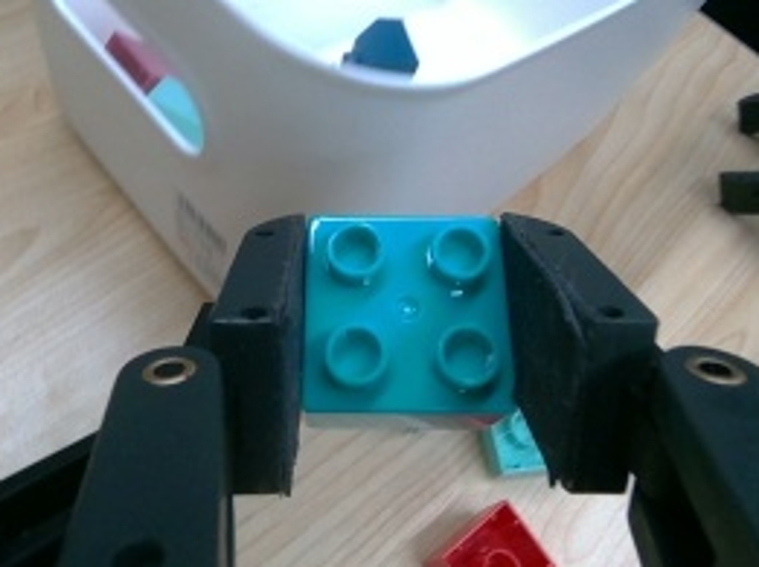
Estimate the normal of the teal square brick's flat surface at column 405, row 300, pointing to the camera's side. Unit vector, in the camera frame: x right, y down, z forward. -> [0.05, -0.28, -0.96]
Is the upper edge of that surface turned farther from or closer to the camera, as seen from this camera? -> Farther from the camera.
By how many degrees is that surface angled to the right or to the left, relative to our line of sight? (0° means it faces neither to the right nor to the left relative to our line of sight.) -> 5 degrees to the right.
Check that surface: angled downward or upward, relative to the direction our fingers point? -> Upward.
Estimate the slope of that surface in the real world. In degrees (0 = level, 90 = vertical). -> 18 degrees.
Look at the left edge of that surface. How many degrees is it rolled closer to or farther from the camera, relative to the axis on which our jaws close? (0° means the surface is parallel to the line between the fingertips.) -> 0 degrees.
